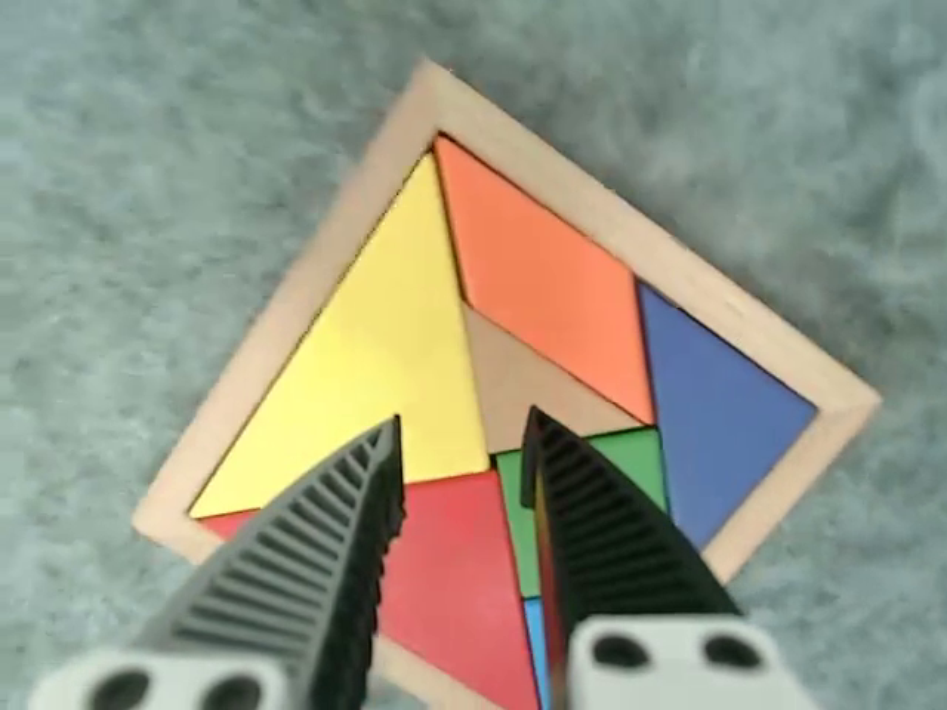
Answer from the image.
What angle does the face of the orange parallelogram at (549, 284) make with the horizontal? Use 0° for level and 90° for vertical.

3°

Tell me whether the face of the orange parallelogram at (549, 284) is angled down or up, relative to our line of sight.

down

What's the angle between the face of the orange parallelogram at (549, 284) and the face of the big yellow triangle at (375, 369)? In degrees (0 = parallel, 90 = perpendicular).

2°

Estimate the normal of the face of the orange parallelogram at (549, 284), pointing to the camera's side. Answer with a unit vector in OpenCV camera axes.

[0.03, 0.26, -0.97]

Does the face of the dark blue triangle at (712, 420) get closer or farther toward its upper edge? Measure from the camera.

closer

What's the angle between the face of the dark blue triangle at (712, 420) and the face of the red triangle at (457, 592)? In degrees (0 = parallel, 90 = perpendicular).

1°

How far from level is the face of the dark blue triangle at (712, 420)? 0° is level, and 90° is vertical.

1°

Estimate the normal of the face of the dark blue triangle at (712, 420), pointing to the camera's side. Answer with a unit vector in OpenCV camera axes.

[0.01, 0.27, -0.96]

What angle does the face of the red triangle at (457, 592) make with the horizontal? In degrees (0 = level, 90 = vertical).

1°

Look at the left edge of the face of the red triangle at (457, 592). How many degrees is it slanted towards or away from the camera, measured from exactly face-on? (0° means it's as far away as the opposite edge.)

away by 1°

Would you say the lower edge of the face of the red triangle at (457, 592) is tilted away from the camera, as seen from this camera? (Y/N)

Y

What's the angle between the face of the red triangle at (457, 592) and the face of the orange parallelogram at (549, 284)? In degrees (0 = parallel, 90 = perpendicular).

2°

